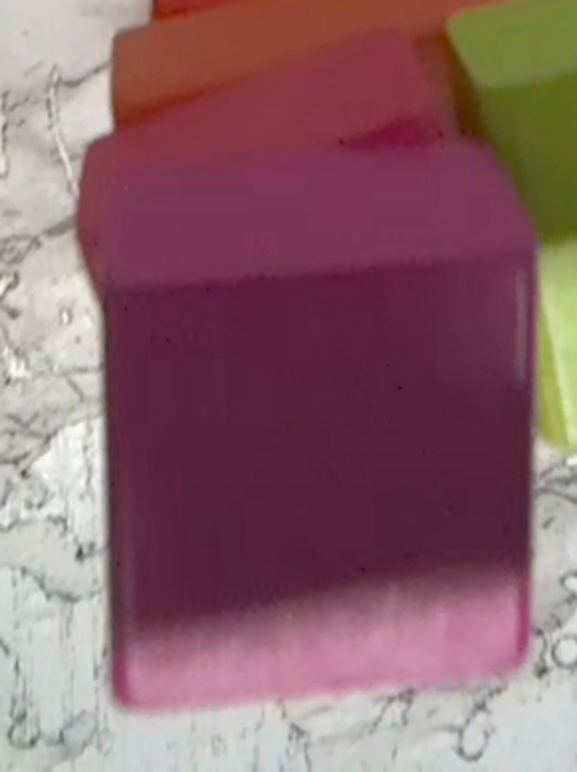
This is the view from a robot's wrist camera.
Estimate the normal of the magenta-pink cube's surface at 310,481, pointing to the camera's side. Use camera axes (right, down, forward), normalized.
x=0.11, y=0.57, z=-0.81
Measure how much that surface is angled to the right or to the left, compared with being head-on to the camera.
9° right
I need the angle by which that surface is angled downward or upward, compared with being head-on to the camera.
38° down
